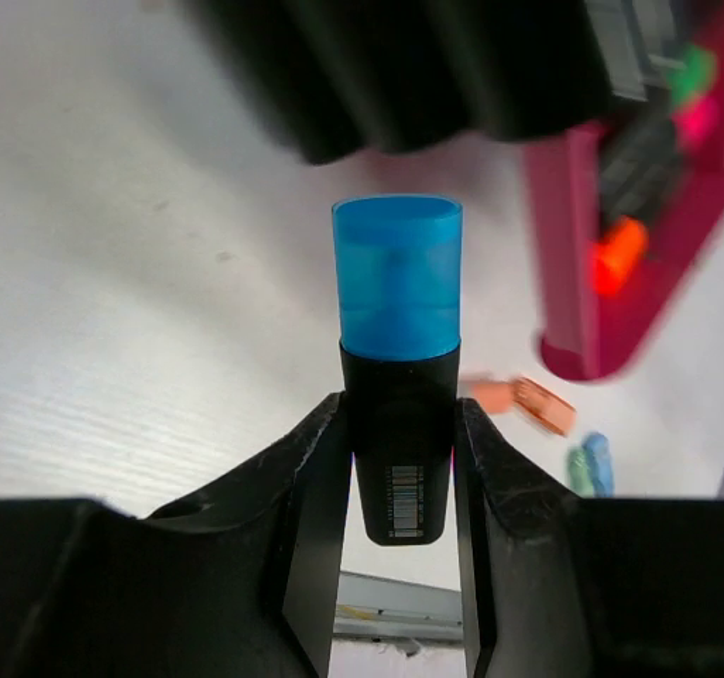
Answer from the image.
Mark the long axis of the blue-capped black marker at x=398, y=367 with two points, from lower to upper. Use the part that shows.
x=405, y=544 and x=392, y=195
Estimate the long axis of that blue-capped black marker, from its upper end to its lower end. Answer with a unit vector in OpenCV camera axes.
x=0.07, y=0.84, z=0.54
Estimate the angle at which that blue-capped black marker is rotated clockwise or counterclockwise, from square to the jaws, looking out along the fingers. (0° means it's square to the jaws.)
0°
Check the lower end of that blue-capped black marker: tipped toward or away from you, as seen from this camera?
Away from me
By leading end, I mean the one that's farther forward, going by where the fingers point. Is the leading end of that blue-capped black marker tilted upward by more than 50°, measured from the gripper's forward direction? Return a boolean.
True
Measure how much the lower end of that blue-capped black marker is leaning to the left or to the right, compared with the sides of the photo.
To the right by 2°
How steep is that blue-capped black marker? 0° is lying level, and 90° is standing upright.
14°
